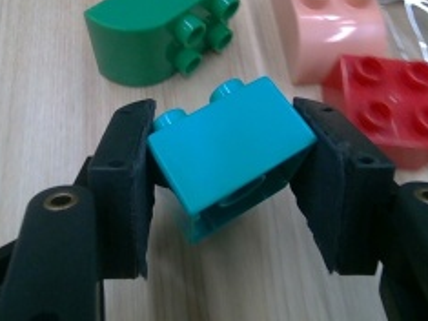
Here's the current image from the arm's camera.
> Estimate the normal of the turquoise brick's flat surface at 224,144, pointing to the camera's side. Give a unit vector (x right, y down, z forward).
(0.06, -0.35, -0.93)
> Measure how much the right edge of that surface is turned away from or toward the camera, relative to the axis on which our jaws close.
0°.
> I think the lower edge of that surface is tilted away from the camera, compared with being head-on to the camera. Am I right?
Nope.
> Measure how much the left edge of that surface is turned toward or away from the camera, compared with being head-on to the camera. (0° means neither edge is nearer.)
Toward by 5°.
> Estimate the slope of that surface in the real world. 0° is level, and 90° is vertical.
2°.
